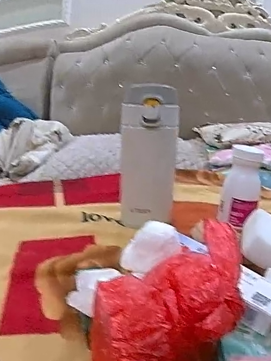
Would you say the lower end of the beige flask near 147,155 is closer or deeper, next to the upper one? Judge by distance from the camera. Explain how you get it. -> Ends: lower 146,228; upper 150,83
Axis, upper to lower (right, down, forward): x=0.00, y=0.95, z=0.32
Result: deeper
